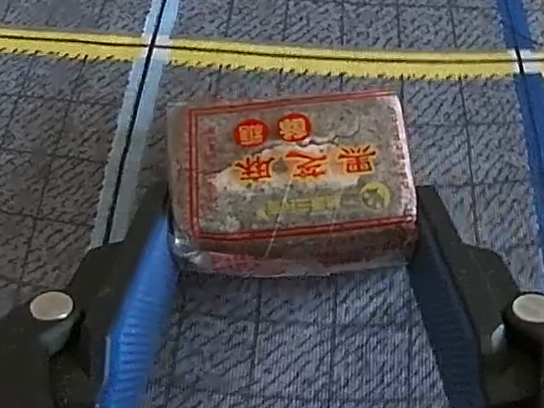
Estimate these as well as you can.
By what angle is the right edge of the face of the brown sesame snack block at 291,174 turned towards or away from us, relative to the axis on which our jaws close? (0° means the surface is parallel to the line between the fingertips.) towards us by 2 degrees
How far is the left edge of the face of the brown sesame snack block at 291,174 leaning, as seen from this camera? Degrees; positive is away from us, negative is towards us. 1
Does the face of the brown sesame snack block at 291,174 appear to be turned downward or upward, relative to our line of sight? upward
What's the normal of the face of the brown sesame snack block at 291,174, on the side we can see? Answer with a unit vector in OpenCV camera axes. [-0.05, -0.34, -0.94]
